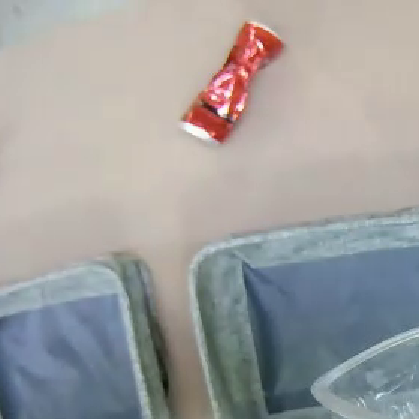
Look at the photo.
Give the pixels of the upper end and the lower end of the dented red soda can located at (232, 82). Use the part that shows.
(267, 28) and (200, 138)
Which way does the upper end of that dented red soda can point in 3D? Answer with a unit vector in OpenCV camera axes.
[0.44, -0.89, -0.09]
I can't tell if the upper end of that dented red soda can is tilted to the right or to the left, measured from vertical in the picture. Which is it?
Right.
